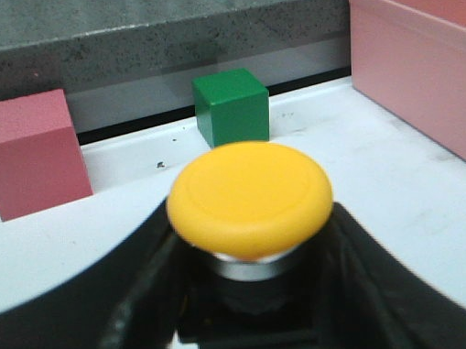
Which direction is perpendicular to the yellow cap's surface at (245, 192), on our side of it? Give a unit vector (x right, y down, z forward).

(-0.03, -0.79, -0.61)

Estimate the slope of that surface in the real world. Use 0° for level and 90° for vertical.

3 degrees

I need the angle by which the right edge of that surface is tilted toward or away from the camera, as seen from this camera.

1 degree toward

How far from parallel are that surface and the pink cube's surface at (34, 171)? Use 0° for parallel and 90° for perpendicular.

90 degrees

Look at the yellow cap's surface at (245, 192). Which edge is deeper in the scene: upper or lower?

upper

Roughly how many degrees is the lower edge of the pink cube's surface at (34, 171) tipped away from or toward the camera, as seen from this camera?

34 degrees away

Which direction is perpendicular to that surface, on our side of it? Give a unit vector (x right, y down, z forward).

(0.37, 0.56, -0.74)

